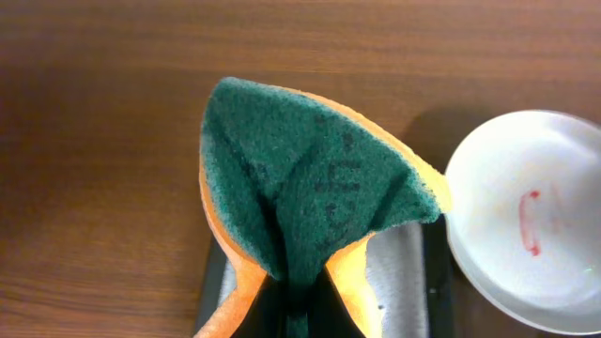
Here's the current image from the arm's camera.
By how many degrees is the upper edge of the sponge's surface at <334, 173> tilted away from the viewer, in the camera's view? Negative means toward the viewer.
1
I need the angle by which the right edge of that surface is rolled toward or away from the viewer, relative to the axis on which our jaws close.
4 deg toward the viewer
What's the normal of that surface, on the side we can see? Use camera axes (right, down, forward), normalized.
x=-0.07, y=-0.03, z=-1.00
